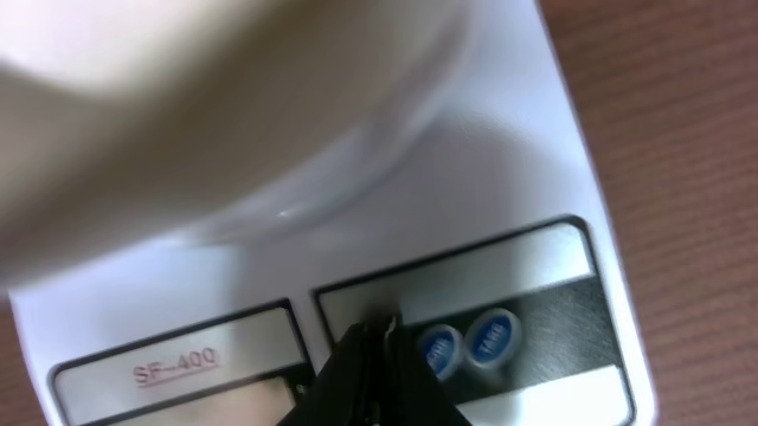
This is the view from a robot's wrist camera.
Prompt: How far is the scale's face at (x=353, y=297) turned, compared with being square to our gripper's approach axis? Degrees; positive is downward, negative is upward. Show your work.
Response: Normal (right, down, forward): x=-0.05, y=0.07, z=-1.00
Fingers: x=0.01, y=-0.44, z=0.90
Result: -22

